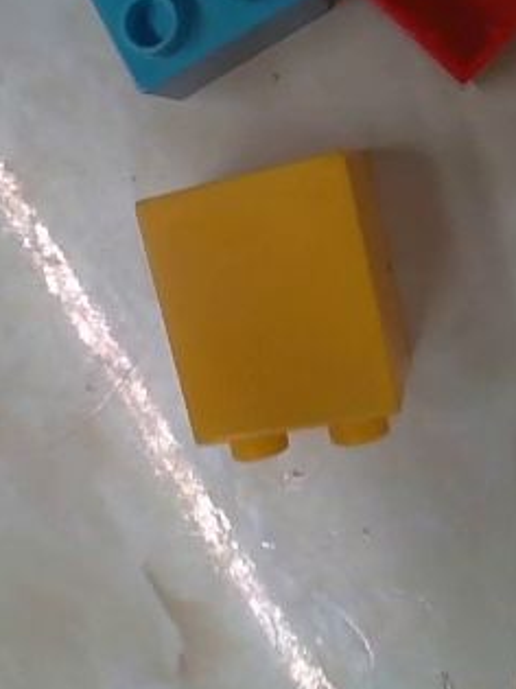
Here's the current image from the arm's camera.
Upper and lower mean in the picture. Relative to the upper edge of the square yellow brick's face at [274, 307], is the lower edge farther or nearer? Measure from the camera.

farther

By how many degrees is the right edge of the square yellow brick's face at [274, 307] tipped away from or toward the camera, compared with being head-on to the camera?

toward by 12 degrees

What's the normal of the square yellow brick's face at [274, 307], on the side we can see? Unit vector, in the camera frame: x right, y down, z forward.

(-0.23, 0.21, -0.95)

